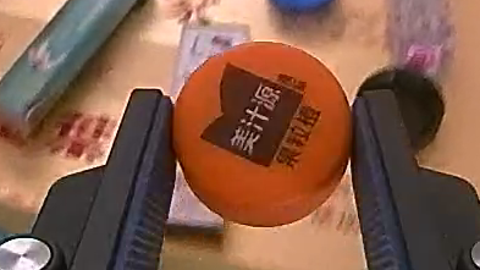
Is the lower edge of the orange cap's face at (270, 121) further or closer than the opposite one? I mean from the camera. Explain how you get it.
Normal (right, down, forward): [-0.05, -0.39, -0.92]
Result: closer
